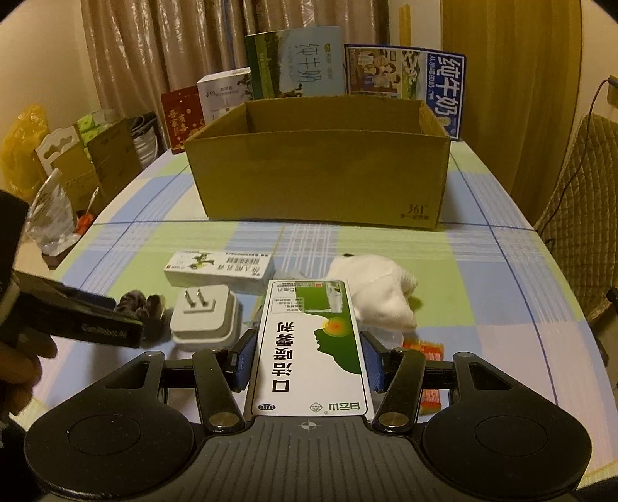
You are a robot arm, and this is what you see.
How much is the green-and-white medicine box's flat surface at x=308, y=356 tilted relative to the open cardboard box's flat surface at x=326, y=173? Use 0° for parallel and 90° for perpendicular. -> 74°
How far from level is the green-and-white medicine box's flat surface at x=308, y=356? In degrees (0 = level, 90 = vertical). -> 14°
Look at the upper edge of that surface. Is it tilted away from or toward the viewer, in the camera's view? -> away from the viewer
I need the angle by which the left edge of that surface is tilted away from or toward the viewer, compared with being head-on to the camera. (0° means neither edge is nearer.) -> away from the viewer by 2°
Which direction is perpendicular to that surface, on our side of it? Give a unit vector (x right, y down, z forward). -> x=-0.03, y=-0.89, z=-0.45
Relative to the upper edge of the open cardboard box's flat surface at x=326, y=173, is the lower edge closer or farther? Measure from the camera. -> farther
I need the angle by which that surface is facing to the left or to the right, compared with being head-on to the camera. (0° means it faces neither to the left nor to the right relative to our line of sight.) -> to the left by 10°
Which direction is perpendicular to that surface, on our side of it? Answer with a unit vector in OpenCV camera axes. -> x=-0.19, y=0.67, z=-0.72
